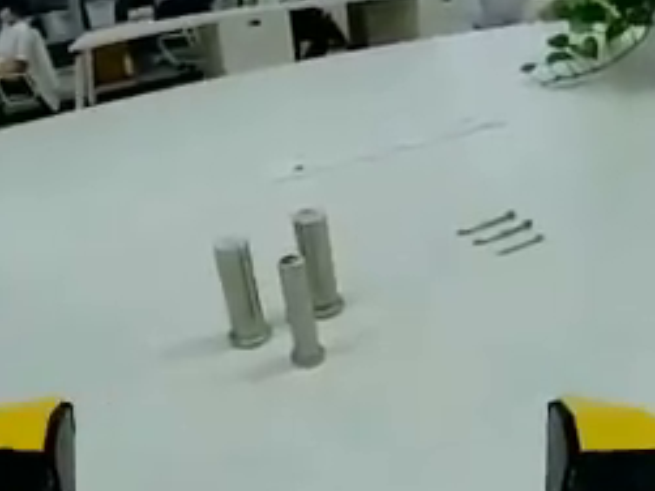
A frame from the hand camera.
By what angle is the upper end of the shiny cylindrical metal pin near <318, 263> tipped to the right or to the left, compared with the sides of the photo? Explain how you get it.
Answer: Ends: upper <306, 209>; lower <330, 317>
Result: to the left by 13 deg
